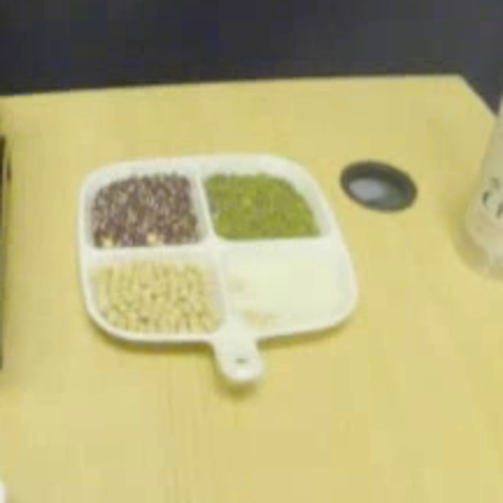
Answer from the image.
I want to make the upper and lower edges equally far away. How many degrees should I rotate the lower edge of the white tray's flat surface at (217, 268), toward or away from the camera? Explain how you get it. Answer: Normal (right, down, forward): [0.10, -0.71, -0.70]
Result: turn it away from the camera by 44°
